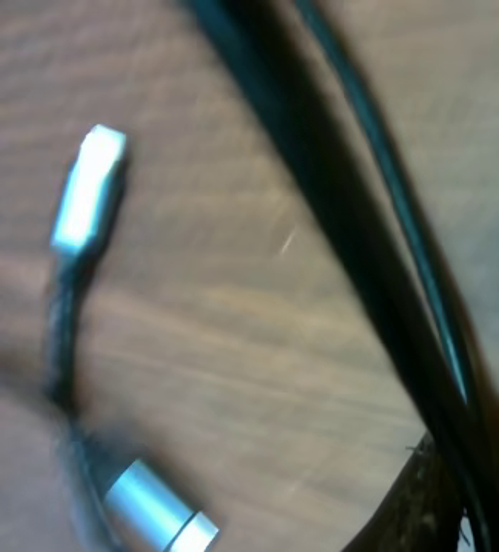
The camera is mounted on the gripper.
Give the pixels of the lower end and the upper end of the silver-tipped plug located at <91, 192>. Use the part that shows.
<72, 256> and <110, 128>
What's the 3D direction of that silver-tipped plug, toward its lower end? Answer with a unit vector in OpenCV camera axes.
x=-0.31, y=0.85, z=0.43
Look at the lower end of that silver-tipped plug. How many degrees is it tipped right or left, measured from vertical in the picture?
16 degrees left
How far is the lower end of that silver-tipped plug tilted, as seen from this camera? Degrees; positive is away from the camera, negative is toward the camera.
22
